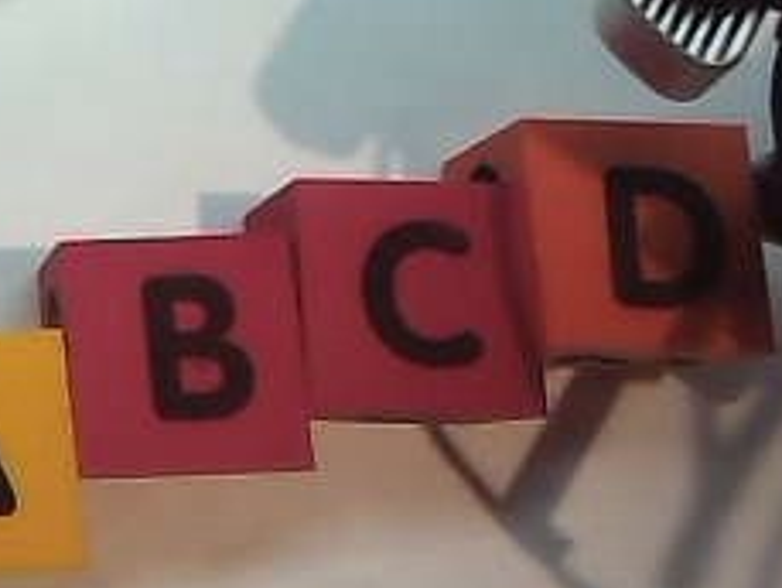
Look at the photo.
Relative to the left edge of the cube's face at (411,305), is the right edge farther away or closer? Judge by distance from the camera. Farther away.
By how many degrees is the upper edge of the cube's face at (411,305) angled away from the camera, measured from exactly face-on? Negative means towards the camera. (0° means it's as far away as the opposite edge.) 5
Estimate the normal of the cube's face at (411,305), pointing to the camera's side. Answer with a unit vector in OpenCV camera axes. (0.33, -0.09, -0.94)
